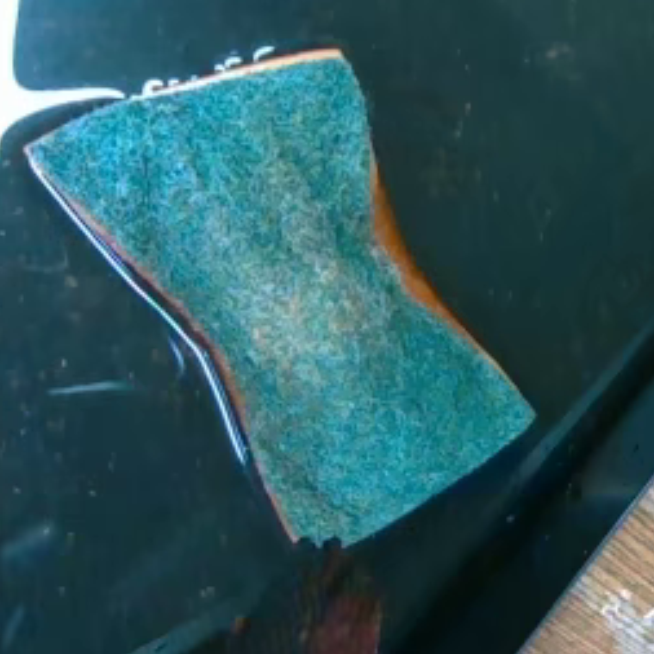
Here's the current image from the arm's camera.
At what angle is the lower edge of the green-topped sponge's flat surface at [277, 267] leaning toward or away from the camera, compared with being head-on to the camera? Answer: 2° away.
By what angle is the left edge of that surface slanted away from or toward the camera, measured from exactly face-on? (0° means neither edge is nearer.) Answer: 2° toward.
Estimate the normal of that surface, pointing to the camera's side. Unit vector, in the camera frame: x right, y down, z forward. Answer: (0.08, 0.09, -0.99)
